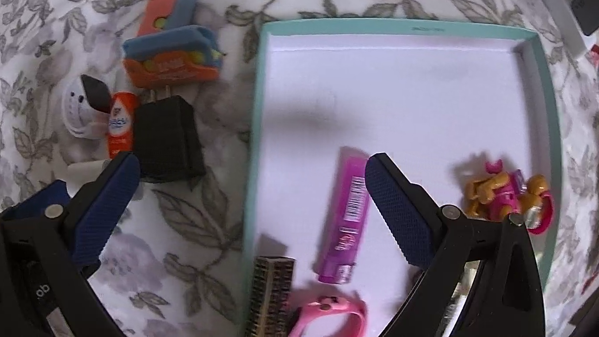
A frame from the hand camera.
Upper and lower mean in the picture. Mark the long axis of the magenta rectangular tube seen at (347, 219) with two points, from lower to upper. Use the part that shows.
(334, 284) and (355, 153)
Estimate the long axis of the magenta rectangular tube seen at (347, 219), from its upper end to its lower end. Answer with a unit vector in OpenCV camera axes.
(-0.12, 0.99, -0.06)
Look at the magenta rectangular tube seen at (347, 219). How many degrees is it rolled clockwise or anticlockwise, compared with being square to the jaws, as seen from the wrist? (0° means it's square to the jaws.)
11 degrees clockwise
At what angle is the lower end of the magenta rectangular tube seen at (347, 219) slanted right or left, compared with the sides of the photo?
9 degrees left
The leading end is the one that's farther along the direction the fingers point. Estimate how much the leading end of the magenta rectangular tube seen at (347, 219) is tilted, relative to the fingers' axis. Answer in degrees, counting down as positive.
-53
